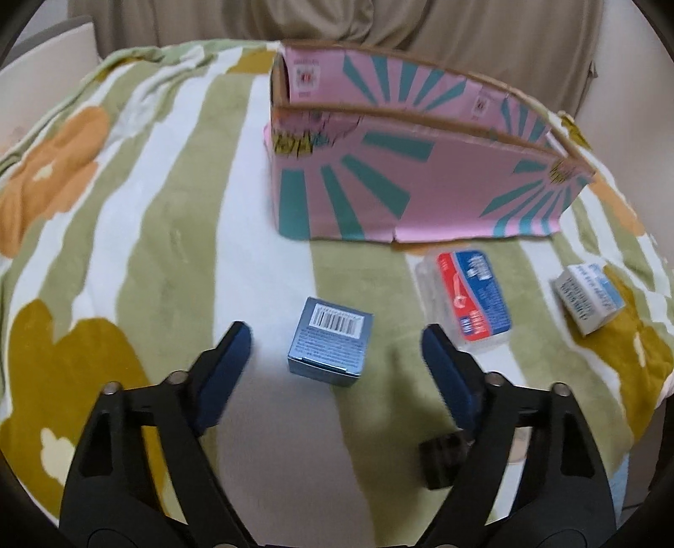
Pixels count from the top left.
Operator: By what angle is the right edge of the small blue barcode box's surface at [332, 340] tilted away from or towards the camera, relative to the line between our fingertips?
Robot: Away by 5°.
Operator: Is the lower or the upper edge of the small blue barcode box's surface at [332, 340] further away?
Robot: Upper.
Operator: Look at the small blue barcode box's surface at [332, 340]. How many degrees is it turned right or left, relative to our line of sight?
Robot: Right by 6°.
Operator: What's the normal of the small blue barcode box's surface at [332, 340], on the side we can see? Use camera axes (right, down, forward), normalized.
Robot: [0.10, -0.55, -0.83]
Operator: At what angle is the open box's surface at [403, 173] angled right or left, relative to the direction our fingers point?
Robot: Right by 11°.
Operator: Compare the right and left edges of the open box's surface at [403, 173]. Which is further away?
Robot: Right.
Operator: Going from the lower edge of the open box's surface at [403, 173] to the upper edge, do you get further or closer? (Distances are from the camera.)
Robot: Closer.
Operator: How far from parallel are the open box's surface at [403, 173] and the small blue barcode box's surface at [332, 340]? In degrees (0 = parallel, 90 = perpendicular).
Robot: 86°.
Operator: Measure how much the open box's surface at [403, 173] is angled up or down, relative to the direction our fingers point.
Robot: Down by 42°.
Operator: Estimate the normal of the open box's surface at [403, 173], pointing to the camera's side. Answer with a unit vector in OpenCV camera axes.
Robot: [0.15, 0.87, -0.47]
